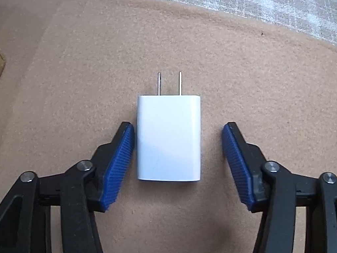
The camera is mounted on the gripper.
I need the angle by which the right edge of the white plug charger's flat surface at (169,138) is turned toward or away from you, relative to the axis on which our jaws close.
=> 3° toward
